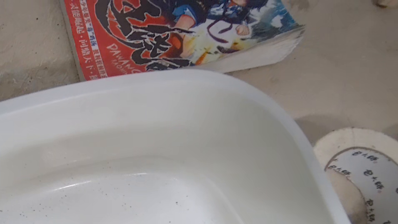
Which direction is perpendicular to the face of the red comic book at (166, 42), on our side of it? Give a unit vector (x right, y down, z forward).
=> (0.33, -0.59, -0.74)
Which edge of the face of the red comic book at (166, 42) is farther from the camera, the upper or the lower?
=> Upper.
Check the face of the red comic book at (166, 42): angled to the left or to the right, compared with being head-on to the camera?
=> Right.
